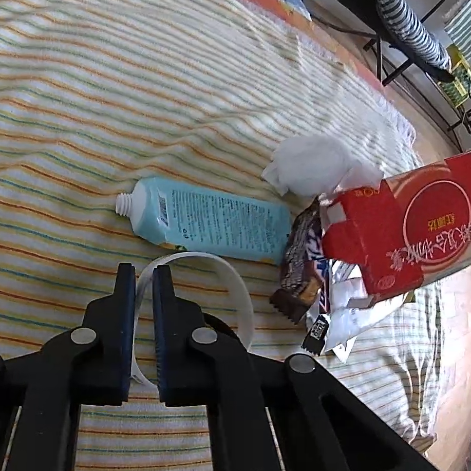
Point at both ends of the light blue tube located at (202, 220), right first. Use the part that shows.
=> (287, 241) and (117, 199)
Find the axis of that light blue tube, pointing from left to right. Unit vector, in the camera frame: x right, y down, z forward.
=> x=0.76, y=0.18, z=0.62
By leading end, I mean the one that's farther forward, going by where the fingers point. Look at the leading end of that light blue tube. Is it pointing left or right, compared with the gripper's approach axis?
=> Right.
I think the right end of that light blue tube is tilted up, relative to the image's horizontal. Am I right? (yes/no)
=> No.
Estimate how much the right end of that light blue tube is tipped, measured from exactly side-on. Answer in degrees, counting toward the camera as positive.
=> -35
